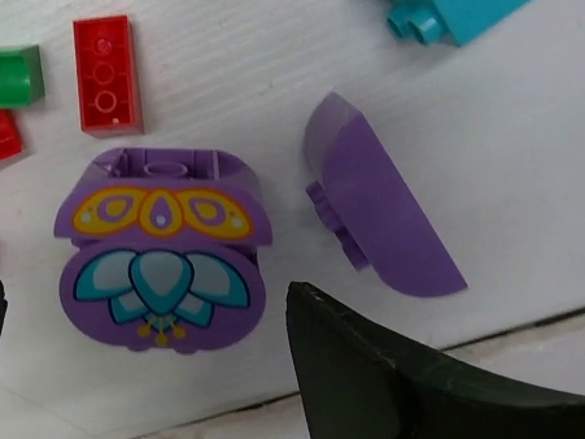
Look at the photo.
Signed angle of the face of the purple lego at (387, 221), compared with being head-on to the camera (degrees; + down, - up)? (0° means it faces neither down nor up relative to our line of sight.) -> 24
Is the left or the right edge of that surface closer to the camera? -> Left.
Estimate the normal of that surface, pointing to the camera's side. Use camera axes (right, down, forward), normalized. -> (0.15, 0.39, -0.91)
